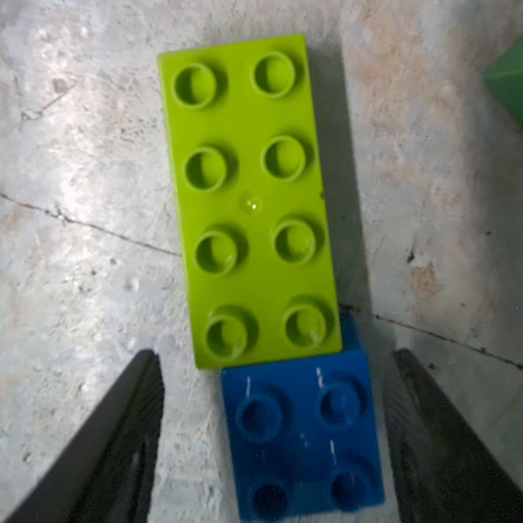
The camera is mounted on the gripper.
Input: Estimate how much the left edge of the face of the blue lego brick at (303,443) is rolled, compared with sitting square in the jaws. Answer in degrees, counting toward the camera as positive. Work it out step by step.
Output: Normal (right, down, forward): (0.03, 0.30, -0.95)
Line between the fingertips: (1.00, 0.01, -0.01)
Result: 2
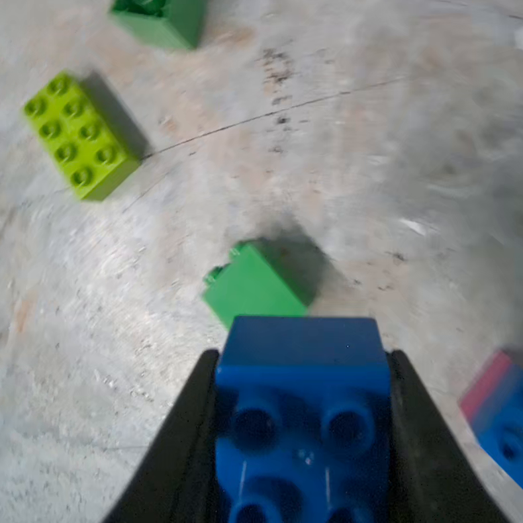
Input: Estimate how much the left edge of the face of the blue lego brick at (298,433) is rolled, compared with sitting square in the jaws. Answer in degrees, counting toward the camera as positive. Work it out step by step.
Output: Normal (right, down, forward): (-0.02, 0.16, -0.99)
Line between the fingertips: (1.00, 0.02, -0.07)
Result: 3
